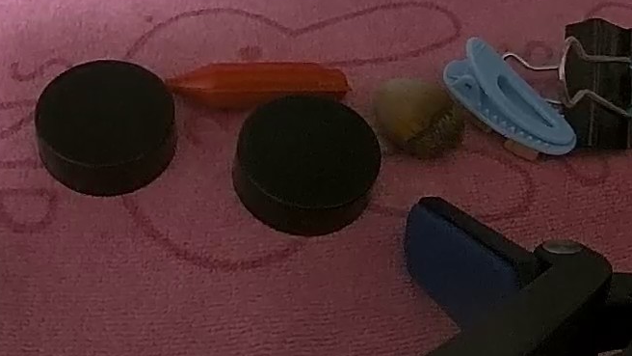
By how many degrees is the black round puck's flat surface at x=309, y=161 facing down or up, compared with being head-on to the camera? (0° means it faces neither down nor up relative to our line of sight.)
35° up.
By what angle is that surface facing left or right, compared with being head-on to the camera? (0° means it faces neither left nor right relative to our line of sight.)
10° right.
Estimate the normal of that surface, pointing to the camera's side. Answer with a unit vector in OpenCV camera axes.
[0.15, -0.55, -0.82]
